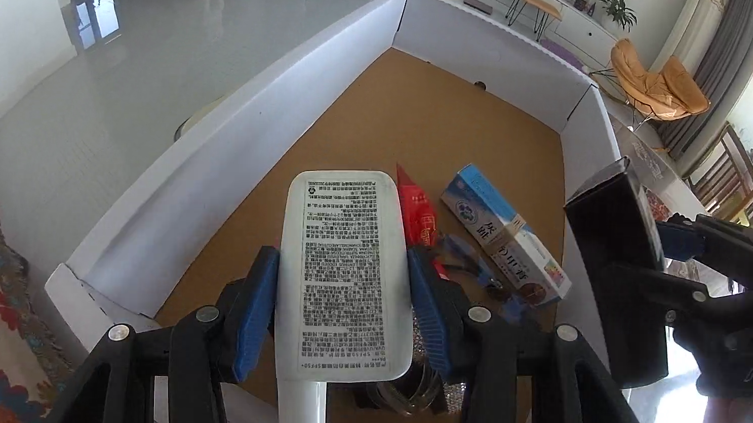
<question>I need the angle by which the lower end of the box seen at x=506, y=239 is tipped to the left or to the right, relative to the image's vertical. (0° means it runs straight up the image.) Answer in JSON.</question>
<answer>{"direction": "right", "degrees": 38}</answer>
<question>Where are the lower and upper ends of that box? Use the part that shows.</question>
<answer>x=554, y=305 and x=454, y=176</answer>
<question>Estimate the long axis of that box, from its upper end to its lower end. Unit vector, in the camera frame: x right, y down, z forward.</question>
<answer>(0.57, 0.77, -0.29)</answer>
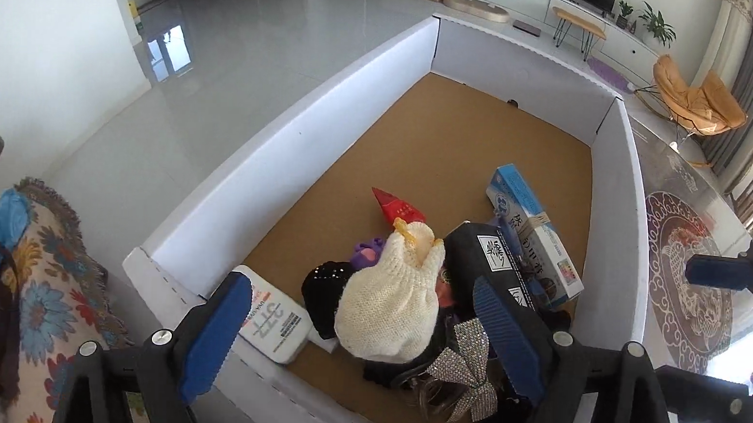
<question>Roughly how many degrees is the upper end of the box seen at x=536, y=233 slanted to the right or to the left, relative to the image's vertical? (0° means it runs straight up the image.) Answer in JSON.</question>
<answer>{"direction": "left", "degrees": 29}</answer>
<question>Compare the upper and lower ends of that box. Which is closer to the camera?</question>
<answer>Lower.</answer>
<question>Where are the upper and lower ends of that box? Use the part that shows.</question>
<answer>x=497, y=168 and x=569, y=300</answer>
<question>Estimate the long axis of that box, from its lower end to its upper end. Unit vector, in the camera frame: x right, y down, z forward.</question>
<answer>(-0.27, -0.81, 0.52)</answer>
